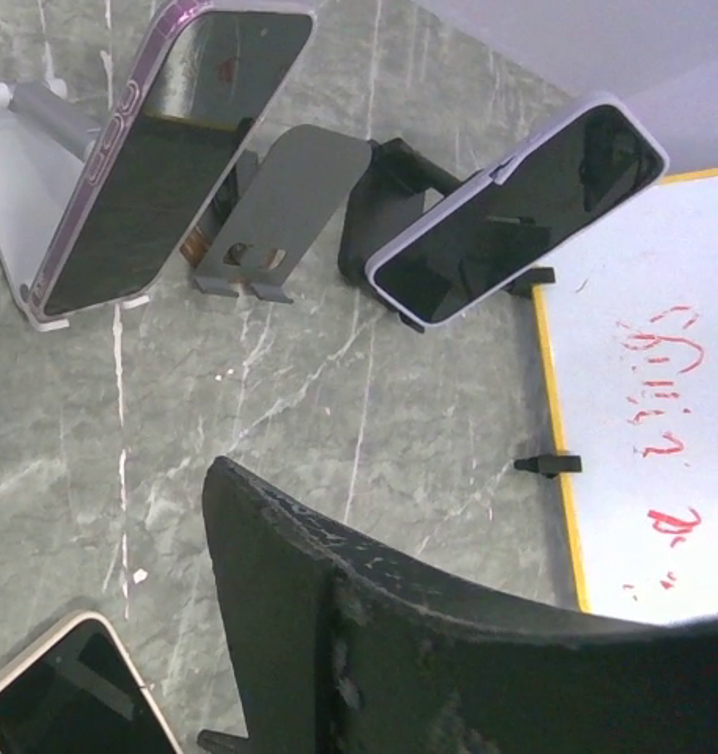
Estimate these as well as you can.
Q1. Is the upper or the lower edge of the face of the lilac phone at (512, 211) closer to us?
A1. upper

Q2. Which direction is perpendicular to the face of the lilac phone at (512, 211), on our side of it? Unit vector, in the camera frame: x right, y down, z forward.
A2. [0.20, 0.68, -0.71]

